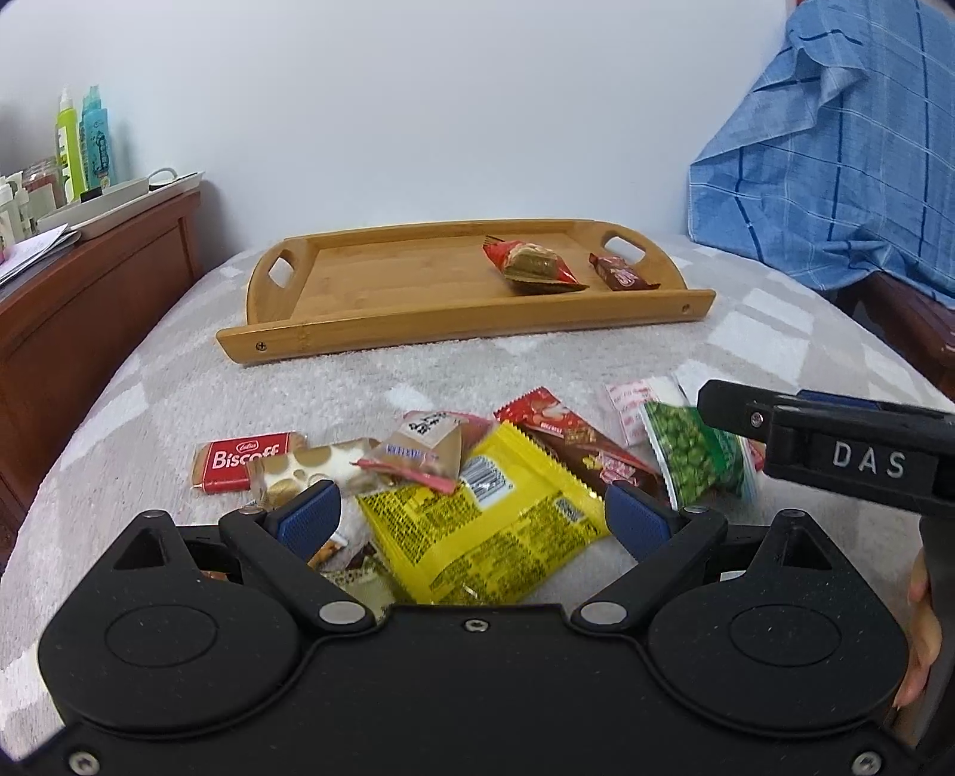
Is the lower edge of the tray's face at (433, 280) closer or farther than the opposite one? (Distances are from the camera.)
closer
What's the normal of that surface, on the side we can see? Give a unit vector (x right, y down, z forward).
x=-0.01, y=-0.83, z=-0.55
